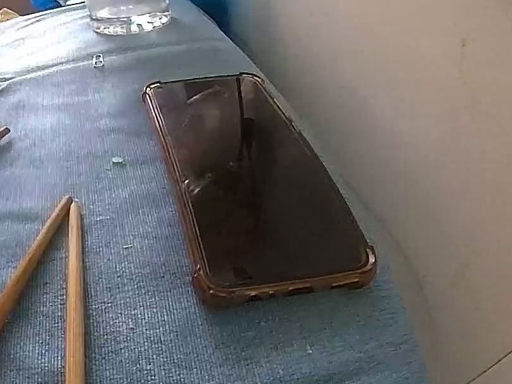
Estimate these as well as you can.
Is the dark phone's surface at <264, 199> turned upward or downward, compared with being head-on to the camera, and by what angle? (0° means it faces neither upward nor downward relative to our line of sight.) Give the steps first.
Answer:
Normal (right, down, forward): [0.12, -0.71, -0.70]
Result: Upward by 44°.
